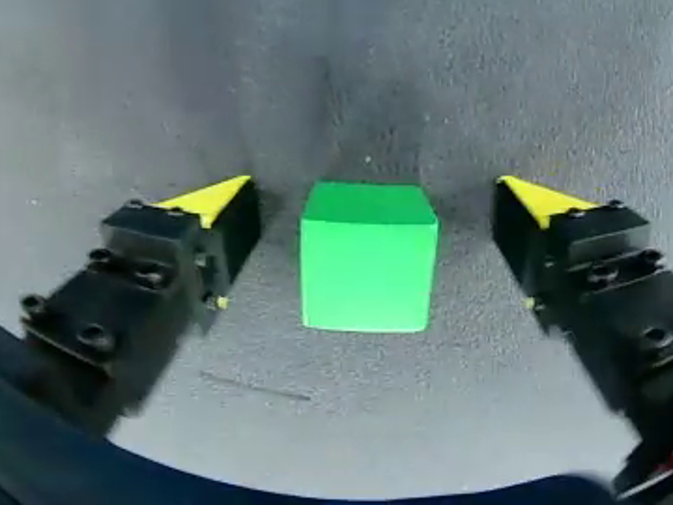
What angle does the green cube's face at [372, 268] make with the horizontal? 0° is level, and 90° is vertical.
4 deg

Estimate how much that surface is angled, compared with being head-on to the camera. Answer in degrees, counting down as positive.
27

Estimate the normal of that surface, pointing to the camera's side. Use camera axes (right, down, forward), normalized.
[-0.03, 0.42, -0.91]

